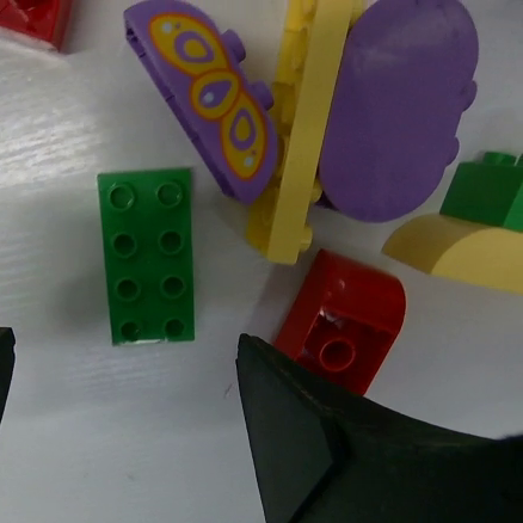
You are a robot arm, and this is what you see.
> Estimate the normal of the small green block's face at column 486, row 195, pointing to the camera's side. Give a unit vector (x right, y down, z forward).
[-0.88, -0.23, -0.42]
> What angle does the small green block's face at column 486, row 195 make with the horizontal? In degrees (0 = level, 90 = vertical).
83°
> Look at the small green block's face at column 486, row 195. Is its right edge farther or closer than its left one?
closer
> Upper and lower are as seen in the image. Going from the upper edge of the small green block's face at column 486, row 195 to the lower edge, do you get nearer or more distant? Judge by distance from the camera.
nearer
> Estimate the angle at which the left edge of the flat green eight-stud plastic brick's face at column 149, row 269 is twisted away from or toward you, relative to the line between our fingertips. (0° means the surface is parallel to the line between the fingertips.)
2° toward me
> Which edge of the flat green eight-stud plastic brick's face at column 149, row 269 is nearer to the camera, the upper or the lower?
the upper edge
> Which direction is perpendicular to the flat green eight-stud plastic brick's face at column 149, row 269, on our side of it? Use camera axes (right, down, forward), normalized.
[0.27, 0.24, -0.93]
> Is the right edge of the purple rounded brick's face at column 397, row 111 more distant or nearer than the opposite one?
more distant
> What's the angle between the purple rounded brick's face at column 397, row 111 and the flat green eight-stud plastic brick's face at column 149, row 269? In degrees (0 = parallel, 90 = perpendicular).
1°
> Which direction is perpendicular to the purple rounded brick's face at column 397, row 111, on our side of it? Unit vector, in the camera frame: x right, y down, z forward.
[0.25, 0.24, -0.94]
